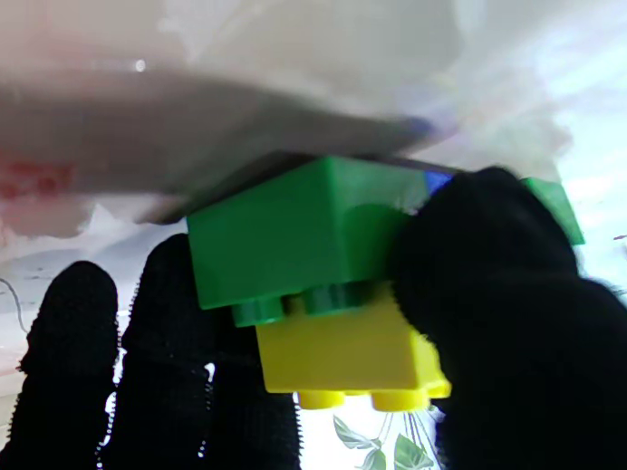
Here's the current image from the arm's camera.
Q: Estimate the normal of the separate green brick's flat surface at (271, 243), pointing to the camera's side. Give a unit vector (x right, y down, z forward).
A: (-0.46, -0.02, -0.89)
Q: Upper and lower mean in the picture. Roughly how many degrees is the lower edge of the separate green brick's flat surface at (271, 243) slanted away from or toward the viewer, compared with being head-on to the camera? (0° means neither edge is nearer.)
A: 0 degrees
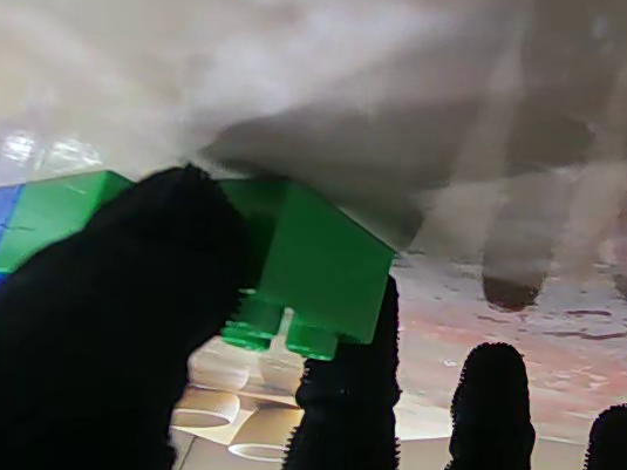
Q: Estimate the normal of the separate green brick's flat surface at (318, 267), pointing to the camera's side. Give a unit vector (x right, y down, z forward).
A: (0.74, -0.02, -0.67)
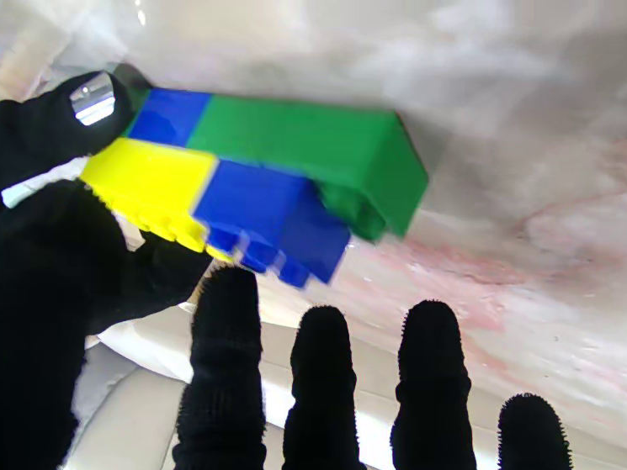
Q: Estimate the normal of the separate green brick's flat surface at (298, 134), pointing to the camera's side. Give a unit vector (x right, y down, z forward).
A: (-0.41, -0.52, -0.74)
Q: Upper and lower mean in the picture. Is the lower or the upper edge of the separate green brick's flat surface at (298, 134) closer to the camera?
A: the lower edge
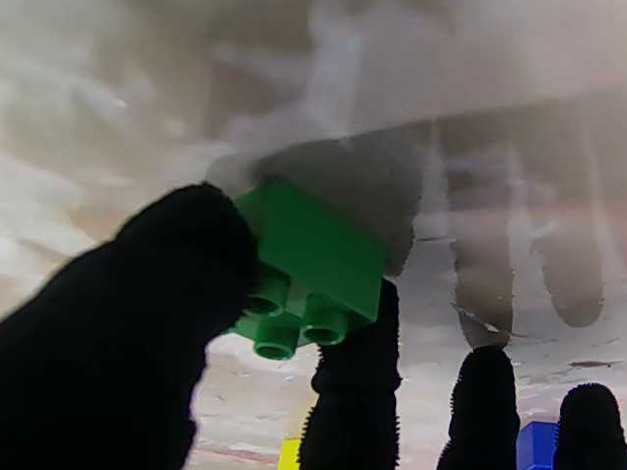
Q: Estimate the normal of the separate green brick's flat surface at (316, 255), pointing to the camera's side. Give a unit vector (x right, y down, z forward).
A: (0.64, -0.29, -0.71)
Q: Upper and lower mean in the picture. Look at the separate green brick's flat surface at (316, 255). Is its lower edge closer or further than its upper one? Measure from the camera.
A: closer
